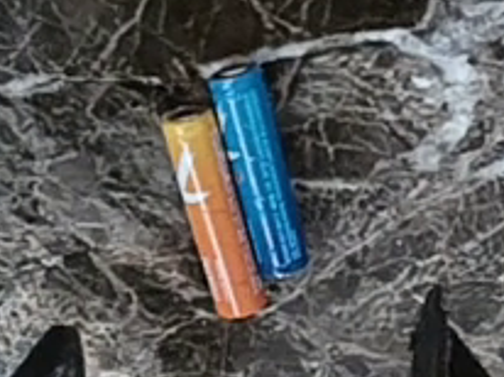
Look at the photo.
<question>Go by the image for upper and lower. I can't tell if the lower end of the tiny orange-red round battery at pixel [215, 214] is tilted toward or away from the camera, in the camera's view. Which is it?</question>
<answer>Away</answer>
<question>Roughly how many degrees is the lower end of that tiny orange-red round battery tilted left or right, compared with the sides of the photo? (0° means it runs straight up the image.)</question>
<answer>Right by 16 degrees</answer>
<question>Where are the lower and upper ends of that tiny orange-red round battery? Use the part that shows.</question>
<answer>[245, 318] and [186, 111]</answer>
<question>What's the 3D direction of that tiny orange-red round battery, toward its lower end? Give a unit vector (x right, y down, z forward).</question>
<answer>(0.24, 0.91, 0.33)</answer>
